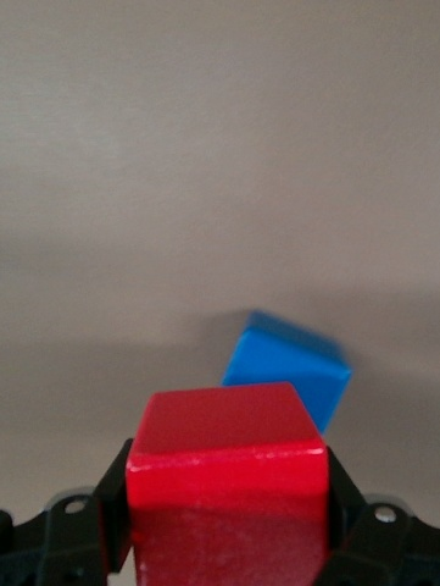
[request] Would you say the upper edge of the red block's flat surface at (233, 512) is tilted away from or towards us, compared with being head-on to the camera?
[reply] Towards.
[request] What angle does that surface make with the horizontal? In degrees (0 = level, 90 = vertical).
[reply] 9 degrees.
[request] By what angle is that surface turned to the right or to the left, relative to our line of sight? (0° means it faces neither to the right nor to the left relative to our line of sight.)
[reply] Right by 3 degrees.
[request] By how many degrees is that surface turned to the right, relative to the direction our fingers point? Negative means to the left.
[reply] 6
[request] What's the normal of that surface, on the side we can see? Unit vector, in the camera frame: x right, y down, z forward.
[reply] x=0.01, y=0.08, z=-1.00
